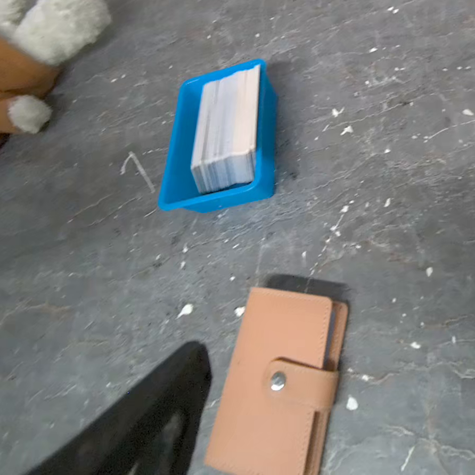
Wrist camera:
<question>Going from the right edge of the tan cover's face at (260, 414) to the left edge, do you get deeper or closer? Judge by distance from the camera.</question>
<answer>Deeper.</answer>
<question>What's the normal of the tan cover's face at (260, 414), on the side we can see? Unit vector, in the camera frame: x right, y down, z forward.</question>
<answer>[-0.57, -0.23, -0.79]</answer>
